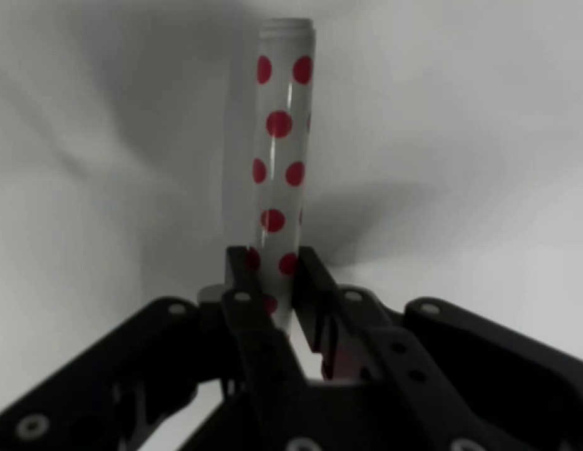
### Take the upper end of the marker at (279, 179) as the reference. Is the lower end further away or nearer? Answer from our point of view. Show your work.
Ends: lower (273, 328); upper (287, 18)
Axis, upper to lower (right, down, forward): x=-0.05, y=0.95, z=0.32
Result: further away

